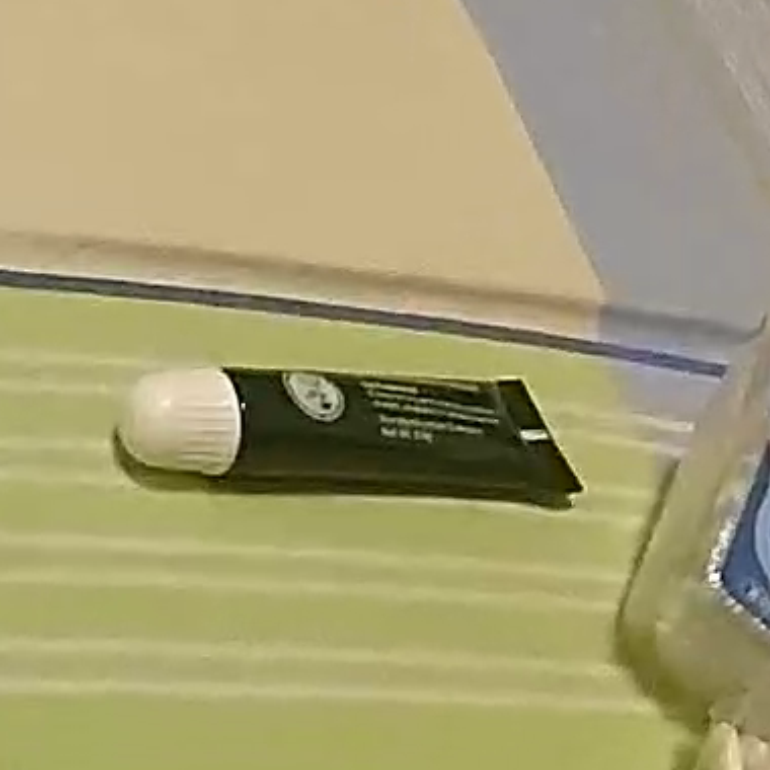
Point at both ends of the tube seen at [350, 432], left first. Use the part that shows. [118, 416] and [580, 456]
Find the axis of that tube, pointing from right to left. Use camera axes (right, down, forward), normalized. x=-0.81, y=-0.06, z=-0.59
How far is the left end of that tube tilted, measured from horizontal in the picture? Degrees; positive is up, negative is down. 5
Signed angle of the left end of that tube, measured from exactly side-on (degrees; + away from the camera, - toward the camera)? -36
